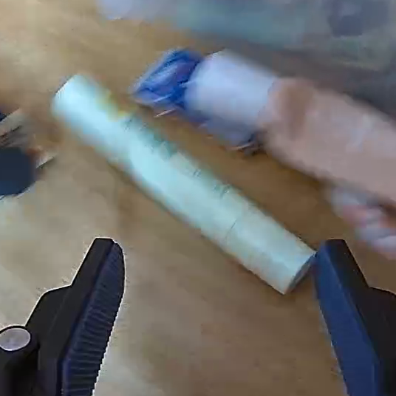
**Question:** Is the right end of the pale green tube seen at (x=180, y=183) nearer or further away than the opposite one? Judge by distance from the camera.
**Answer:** nearer

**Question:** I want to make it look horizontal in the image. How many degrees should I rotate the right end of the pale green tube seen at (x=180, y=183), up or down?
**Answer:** turn it up by 38°

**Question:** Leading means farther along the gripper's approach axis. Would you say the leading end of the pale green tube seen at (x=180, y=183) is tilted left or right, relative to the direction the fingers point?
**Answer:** left

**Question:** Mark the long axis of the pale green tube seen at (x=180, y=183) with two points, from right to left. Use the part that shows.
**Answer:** (x=303, y=276) and (x=60, y=86)

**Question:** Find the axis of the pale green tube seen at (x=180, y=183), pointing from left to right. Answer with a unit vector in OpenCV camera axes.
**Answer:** x=0.74, y=0.58, z=-0.35

